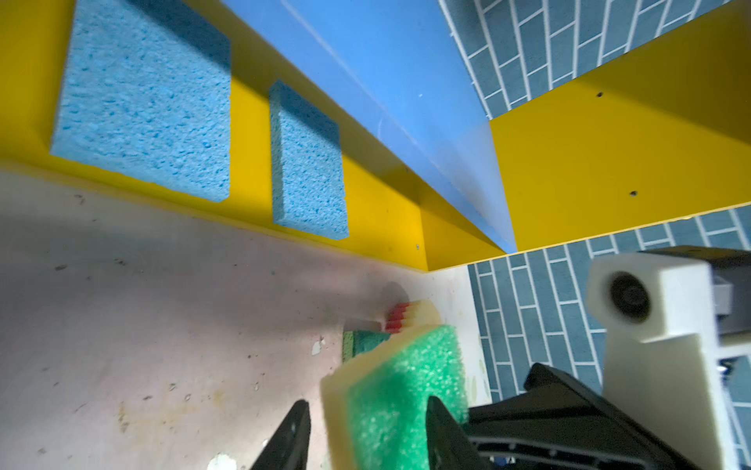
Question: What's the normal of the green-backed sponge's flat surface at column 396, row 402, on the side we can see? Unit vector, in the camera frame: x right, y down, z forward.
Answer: [0.64, -0.18, -0.74]

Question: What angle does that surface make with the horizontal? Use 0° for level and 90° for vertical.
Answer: 16 degrees.

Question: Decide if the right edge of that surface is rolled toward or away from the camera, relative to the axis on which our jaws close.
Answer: Away from the camera.

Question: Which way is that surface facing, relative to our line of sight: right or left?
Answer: Right.

